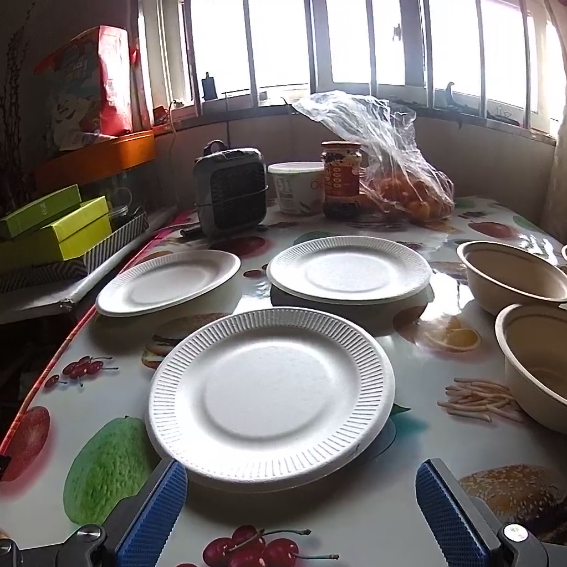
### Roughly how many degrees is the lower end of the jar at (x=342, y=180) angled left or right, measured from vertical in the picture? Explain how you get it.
Ends: lower (x=342, y=219); upper (x=342, y=141)
Result: 0 deg.

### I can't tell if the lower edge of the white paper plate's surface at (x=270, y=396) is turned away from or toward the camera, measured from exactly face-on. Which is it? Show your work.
Normal (right, down, forward): [-0.10, -0.88, -0.47]
Result: Toward.

